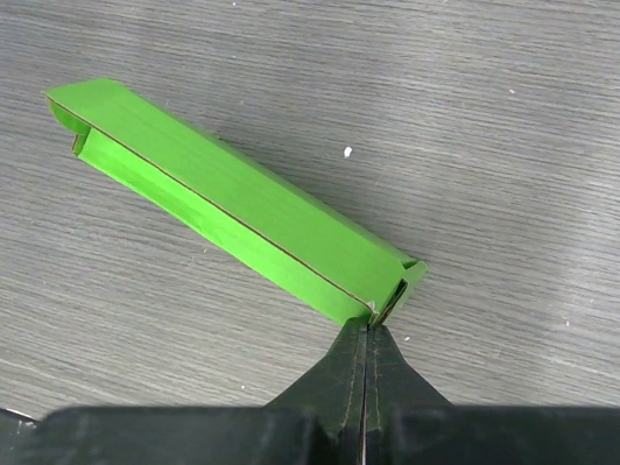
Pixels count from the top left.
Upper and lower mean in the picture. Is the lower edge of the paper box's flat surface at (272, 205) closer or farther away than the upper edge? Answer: closer
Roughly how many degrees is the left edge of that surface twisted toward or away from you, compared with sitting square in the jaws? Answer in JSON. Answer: {"direction": "toward", "degrees": 15}
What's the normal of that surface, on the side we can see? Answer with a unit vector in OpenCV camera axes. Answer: x=0.15, y=-0.58, z=-0.80
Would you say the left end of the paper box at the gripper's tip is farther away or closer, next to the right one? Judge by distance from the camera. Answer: farther away
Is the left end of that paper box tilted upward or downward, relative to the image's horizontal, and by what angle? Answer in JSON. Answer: {"direction": "up", "degrees": 31}
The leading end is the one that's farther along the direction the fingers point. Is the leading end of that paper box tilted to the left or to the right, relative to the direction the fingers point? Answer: left
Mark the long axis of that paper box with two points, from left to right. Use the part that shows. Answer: (48, 89) and (404, 306)
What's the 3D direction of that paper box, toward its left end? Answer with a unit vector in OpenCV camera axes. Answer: x=-0.83, y=-0.50, z=0.23
